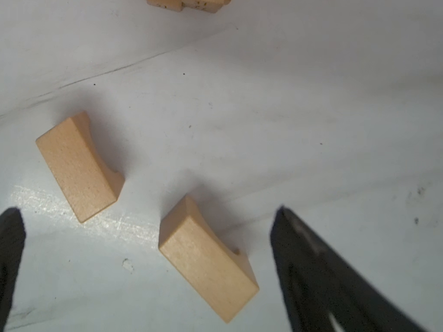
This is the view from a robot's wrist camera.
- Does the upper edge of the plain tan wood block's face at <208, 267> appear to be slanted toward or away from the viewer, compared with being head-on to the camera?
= toward the viewer
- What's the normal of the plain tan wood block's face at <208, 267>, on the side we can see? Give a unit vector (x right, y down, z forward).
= (0.12, 0.30, -0.95)
